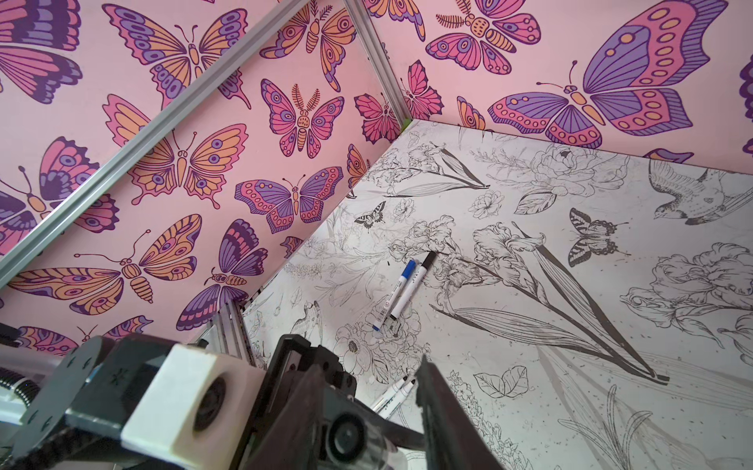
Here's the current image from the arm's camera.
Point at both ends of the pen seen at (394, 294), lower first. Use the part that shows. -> (374, 329) and (413, 260)
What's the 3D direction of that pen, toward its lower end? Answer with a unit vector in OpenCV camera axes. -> (-0.54, 0.79, -0.29)
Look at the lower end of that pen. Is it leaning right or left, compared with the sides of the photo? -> left
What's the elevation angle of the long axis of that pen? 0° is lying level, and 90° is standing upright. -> 1 deg
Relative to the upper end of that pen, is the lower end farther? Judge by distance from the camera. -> no
